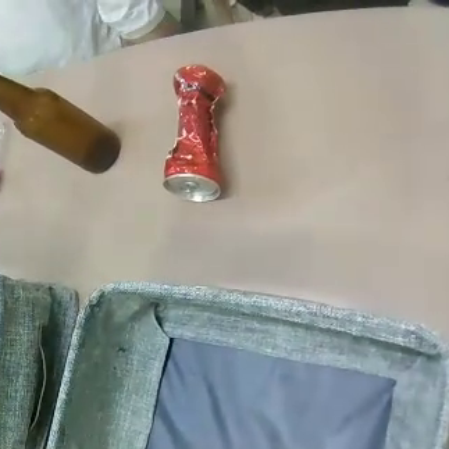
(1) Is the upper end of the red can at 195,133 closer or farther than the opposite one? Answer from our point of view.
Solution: Farther
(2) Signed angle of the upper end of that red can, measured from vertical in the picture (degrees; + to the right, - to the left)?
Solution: 3
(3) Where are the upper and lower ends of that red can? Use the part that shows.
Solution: 198,65 and 191,200
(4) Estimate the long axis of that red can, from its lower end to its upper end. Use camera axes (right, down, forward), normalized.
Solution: (0.08, -0.94, 0.33)
